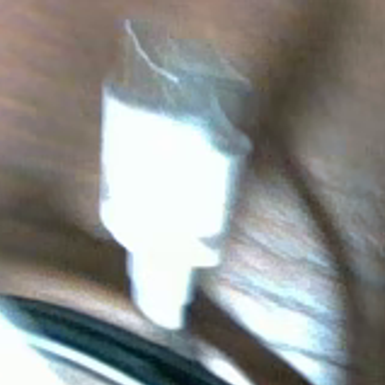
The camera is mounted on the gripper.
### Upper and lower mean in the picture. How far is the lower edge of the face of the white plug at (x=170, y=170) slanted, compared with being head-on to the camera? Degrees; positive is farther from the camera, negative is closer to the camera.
0

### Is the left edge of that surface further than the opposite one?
Yep.

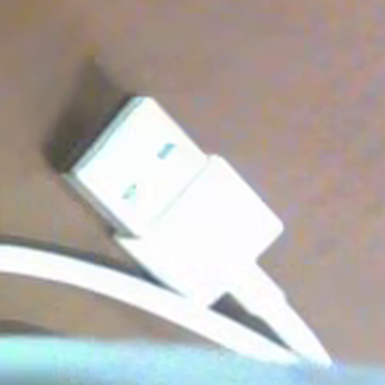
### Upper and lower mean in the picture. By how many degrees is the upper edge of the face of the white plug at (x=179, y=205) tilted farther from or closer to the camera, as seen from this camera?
6° farther.

